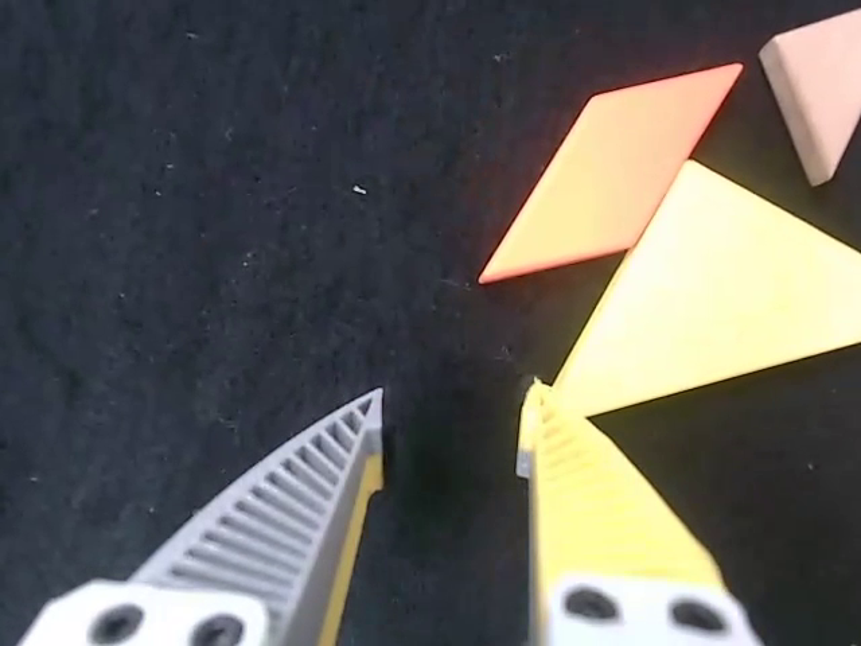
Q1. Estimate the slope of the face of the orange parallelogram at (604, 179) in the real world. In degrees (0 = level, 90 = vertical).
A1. 1 degree.

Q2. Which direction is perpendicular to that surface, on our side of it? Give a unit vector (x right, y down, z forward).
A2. (0.01, -0.06, -1.00)

